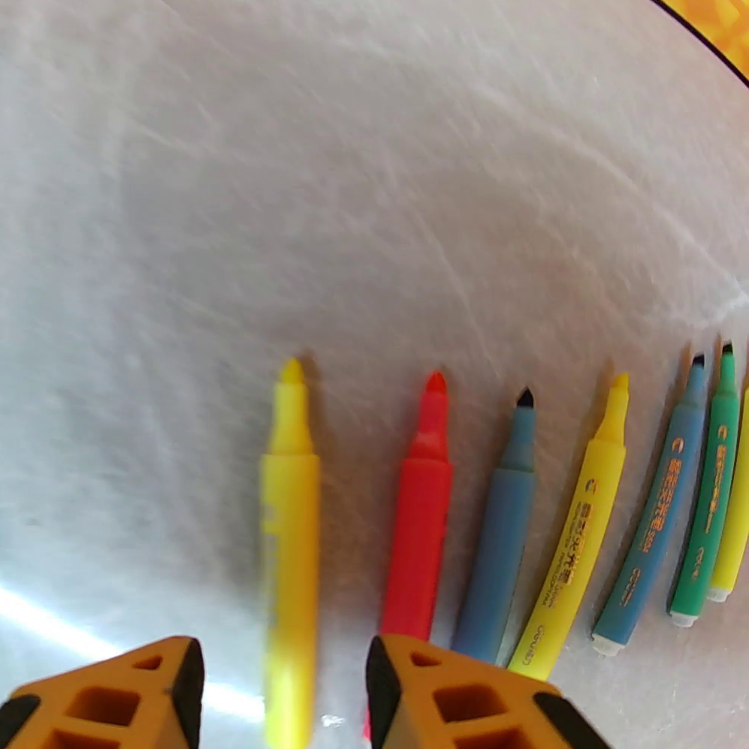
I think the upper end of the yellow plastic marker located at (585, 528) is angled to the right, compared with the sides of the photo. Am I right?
yes

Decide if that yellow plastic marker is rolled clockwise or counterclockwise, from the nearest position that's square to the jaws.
clockwise

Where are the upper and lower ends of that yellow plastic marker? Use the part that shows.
(621, 372) and (526, 675)

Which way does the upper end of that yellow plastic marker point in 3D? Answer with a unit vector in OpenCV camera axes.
[0.31, -0.92, 0.23]

